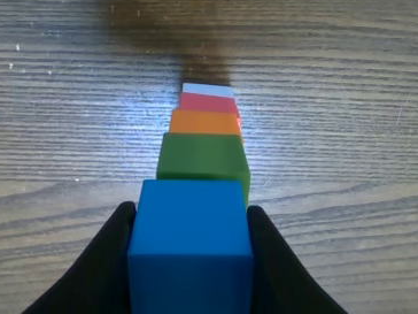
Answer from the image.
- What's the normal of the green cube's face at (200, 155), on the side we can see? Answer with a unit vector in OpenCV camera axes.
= x=0.02, y=-0.86, z=-0.51
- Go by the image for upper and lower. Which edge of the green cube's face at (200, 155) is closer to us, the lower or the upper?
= lower
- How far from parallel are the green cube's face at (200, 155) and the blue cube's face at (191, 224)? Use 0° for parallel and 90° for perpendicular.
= 1 degree
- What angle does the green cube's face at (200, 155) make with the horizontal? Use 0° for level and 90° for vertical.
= 85 degrees
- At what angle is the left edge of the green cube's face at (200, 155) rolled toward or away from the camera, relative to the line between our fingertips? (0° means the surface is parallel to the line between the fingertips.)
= 1 degree away
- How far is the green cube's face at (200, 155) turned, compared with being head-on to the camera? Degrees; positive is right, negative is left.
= 1
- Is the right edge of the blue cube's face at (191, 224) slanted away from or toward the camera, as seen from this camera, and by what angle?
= 2 degrees away
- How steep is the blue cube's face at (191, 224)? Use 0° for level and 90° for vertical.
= 84 degrees
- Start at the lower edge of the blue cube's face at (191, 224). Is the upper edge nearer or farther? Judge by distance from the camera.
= farther
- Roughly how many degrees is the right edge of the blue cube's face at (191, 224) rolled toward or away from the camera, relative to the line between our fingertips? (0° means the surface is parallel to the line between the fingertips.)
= 0 degrees
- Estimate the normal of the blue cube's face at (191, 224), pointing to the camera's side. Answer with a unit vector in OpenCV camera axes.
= x=0.04, y=-0.85, z=-0.53
